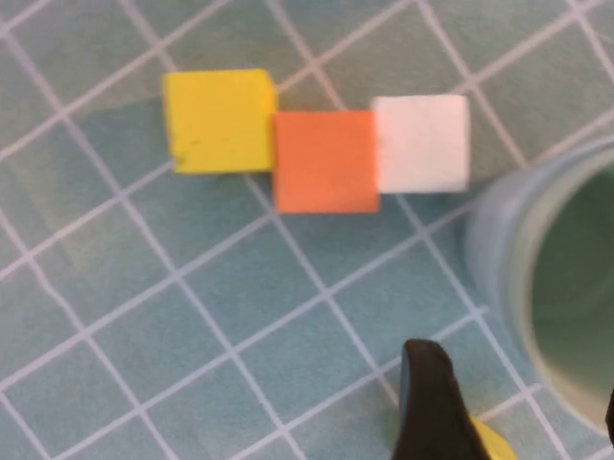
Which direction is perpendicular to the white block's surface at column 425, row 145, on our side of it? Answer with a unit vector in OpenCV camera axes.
x=0.02, y=0.07, z=-1.00
